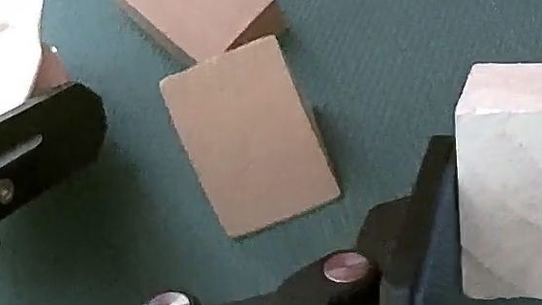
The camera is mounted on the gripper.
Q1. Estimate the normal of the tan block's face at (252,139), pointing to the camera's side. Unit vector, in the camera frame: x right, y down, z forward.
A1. x=-0.05, y=0.26, z=-0.97

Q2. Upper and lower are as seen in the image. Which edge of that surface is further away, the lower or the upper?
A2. the lower edge

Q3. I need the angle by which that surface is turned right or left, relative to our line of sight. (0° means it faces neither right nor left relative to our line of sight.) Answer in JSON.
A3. {"direction": "left", "degrees": 5}

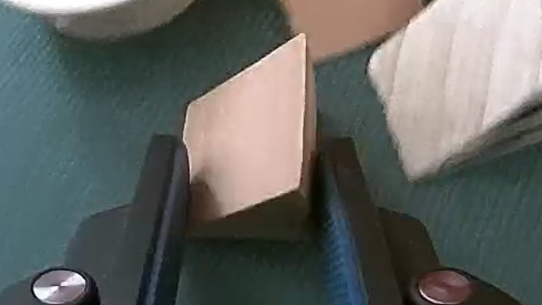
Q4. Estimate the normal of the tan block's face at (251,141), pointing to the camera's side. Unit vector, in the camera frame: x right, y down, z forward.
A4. x=-0.66, y=-0.30, z=-0.69

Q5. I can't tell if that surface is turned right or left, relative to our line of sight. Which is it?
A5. left

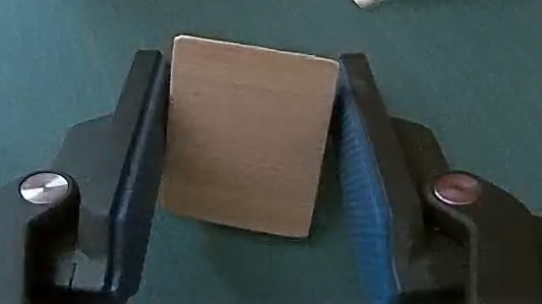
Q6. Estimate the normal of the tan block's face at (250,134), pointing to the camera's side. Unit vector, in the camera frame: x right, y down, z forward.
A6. x=-0.05, y=0.44, z=-0.90

